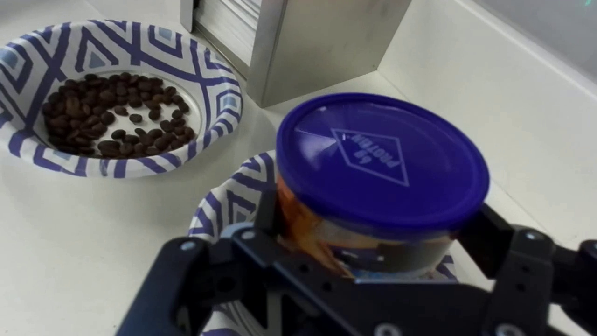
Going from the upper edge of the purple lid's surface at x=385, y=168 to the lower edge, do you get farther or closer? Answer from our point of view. closer
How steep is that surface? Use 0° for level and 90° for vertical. 13 deg
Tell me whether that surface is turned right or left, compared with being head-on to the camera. right
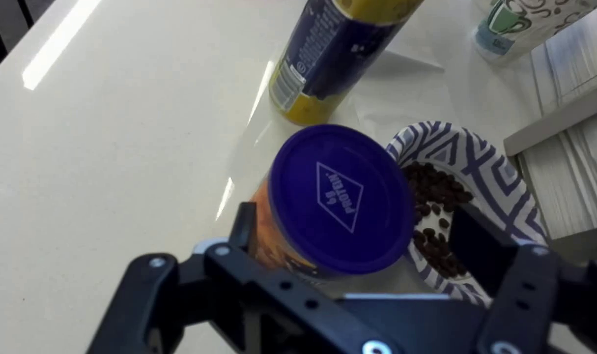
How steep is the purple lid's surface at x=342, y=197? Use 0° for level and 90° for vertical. 1 deg
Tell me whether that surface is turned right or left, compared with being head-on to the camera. right
